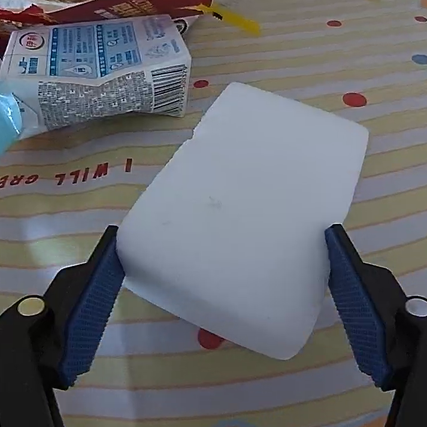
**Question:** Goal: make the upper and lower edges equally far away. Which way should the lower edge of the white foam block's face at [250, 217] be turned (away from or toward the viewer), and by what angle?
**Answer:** turn it 32 degrees away from the viewer

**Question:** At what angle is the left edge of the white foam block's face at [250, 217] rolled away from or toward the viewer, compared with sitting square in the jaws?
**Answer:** 1 degree toward the viewer

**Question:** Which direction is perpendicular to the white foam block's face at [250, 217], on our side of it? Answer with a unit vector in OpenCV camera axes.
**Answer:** [0.00, -0.54, -0.84]

